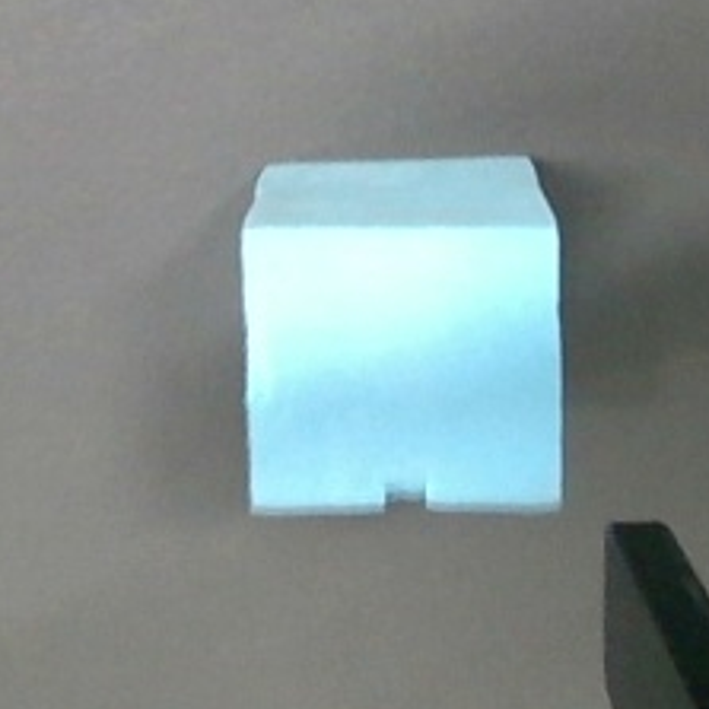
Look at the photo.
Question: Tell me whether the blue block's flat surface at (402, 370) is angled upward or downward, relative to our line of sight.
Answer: downward

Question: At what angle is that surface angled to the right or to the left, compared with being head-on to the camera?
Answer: to the left by 2°

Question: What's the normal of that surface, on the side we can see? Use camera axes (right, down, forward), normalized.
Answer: x=-0.07, y=0.27, z=-0.96

